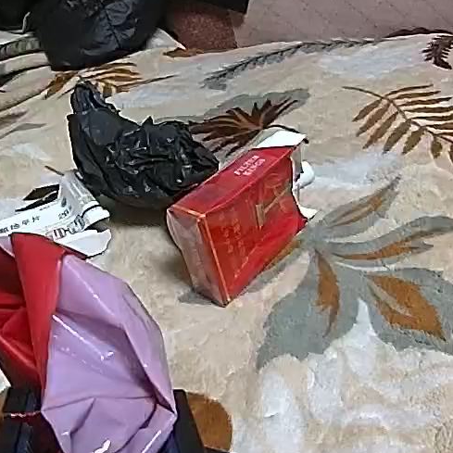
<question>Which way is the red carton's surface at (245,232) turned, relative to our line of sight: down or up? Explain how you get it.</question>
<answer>Normal (right, down, forward): [0.72, 0.17, -0.67]
Result: Down</answer>
